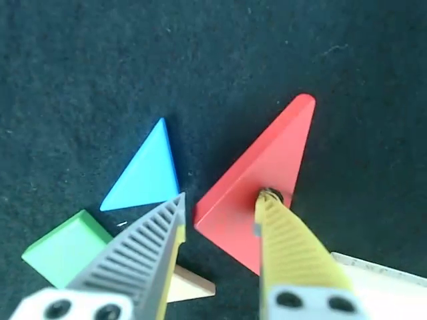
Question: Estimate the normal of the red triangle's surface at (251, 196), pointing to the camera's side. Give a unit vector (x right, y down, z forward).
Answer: [0.12, 0.48, -0.87]

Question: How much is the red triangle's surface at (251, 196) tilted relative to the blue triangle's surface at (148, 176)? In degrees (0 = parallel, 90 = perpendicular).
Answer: 4 degrees.

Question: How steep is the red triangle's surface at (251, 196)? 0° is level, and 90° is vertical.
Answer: 6 degrees.

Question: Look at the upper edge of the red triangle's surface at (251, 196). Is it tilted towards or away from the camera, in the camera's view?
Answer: Towards.

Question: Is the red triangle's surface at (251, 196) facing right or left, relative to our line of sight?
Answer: Right.

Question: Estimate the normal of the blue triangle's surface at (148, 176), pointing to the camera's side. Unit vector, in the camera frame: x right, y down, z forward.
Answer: [0.08, 0.43, -0.90]

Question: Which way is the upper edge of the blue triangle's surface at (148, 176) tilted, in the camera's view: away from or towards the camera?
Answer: Towards.

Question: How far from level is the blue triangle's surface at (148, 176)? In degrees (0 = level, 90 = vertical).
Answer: 3 degrees.

